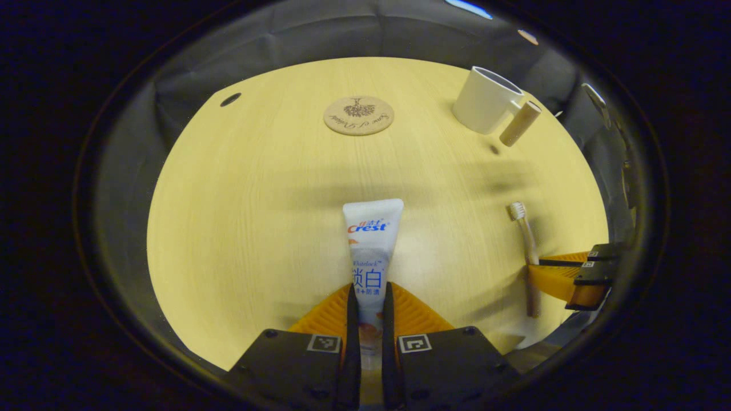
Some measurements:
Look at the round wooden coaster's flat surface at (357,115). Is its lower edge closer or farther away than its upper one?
closer

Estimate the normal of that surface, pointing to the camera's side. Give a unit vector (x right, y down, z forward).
x=0.01, y=-0.35, z=-0.94

